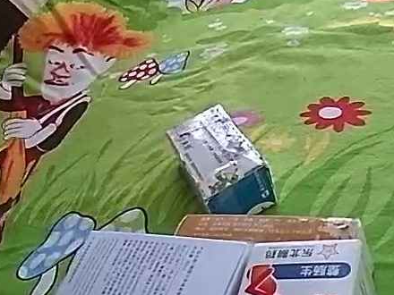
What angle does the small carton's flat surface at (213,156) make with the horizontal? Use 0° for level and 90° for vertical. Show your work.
Normal (right, down, forward): x=-0.37, y=-0.76, z=-0.54
Up: x=-0.37, y=-0.76, z=-0.53
Result: 1 degree
